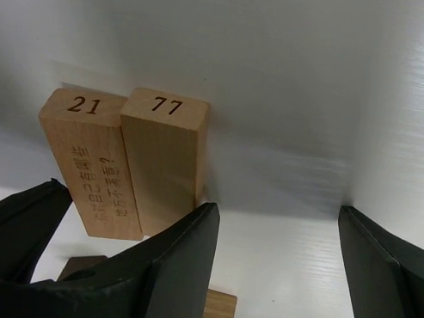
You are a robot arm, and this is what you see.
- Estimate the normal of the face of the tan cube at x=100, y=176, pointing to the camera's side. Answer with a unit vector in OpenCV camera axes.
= x=-0.17, y=0.73, z=-0.67
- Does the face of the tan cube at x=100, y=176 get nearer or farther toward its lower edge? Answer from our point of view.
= Farther.
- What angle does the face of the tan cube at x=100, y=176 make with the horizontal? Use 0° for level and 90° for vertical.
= 5°.
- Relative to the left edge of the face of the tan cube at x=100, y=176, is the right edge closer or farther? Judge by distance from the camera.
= Closer.
